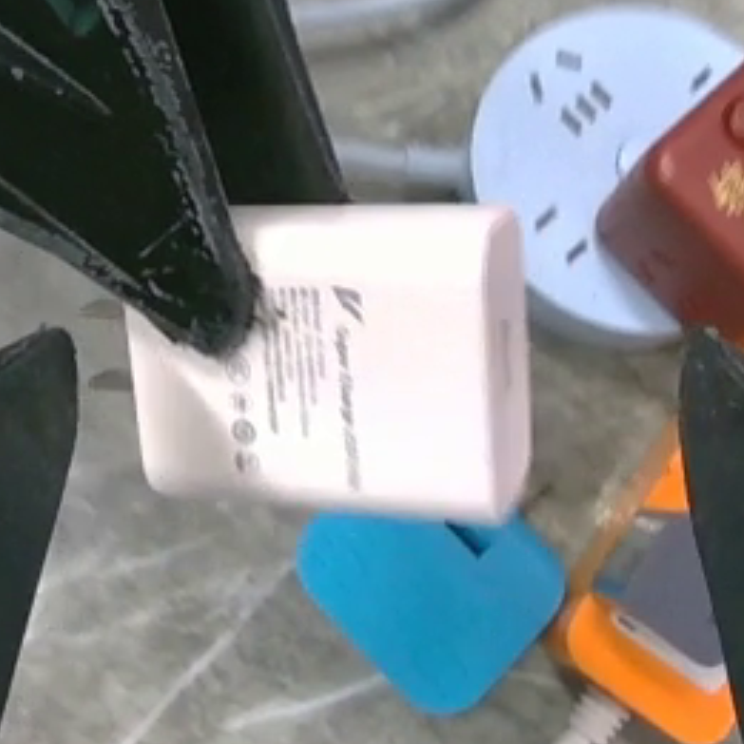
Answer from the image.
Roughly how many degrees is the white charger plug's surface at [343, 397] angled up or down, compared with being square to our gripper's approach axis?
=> 37 degrees up
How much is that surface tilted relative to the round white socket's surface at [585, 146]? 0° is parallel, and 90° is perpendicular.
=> 36 degrees
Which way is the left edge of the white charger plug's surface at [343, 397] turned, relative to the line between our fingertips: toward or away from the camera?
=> away from the camera
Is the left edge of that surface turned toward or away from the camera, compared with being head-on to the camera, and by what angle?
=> 22 degrees away from the camera
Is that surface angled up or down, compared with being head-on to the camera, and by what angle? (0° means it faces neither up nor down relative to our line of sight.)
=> 22 degrees down
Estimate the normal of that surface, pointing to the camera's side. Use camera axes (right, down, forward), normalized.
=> x=-0.32, y=0.33, z=-0.89
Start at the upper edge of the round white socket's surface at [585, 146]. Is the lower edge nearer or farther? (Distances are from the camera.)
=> nearer
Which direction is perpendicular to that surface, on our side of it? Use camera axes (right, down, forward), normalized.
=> x=0.03, y=-0.16, z=-0.99
